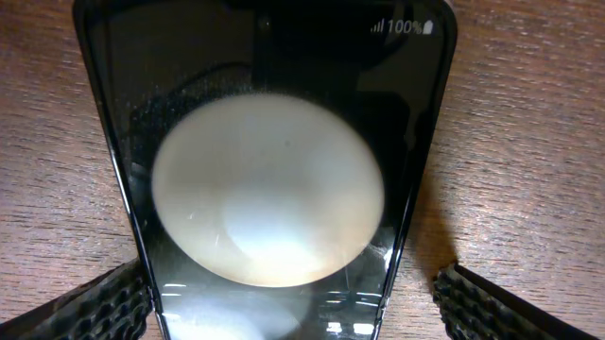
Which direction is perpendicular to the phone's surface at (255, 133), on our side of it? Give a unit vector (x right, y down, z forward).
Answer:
[-0.01, 0.34, -0.94]
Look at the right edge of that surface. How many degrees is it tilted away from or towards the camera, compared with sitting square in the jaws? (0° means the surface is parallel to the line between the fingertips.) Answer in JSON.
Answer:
{"direction": "none", "degrees": 0}
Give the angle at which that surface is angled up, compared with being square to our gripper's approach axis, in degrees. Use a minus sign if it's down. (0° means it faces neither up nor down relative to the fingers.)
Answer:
6
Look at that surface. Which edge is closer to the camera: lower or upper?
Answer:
Upper
